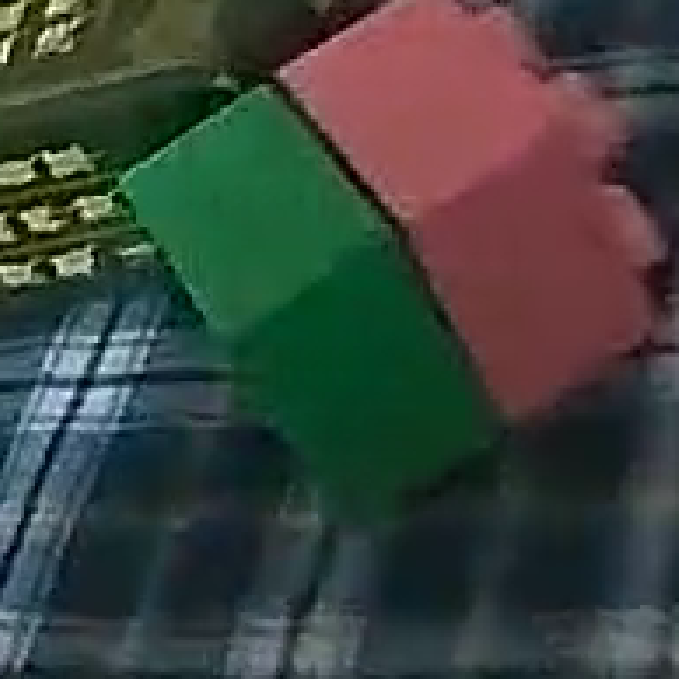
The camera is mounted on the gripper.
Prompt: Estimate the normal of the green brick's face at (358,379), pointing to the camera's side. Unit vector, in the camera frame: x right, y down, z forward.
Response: (0.36, 0.53, -0.77)

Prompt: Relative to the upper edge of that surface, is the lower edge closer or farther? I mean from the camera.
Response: farther

